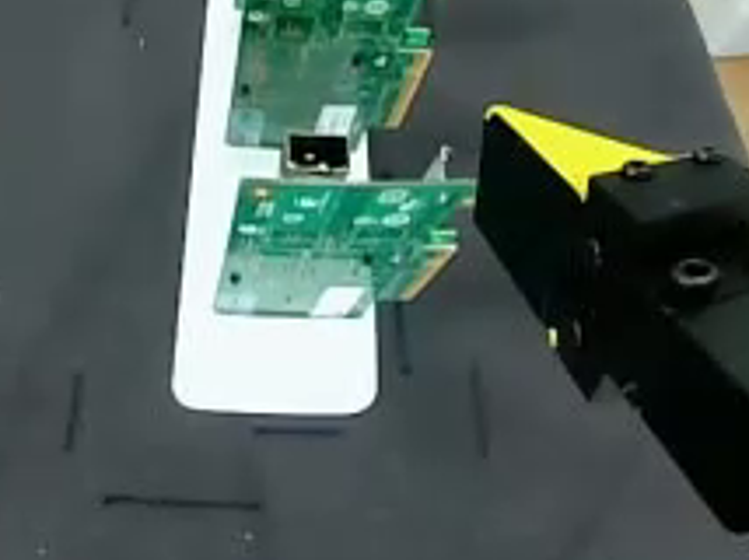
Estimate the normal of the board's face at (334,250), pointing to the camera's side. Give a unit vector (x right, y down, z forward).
[0.08, 0.94, -0.33]
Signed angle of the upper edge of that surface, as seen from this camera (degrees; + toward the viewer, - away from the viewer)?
68
